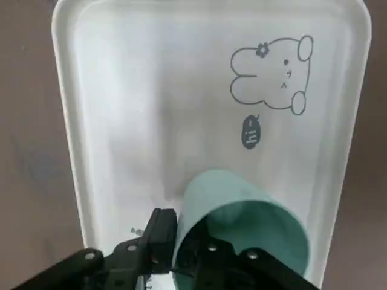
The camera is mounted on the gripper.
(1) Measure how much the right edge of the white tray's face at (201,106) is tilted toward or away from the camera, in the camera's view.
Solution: 5° away
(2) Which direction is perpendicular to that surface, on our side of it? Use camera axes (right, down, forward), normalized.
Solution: [0.06, 0.27, -0.96]
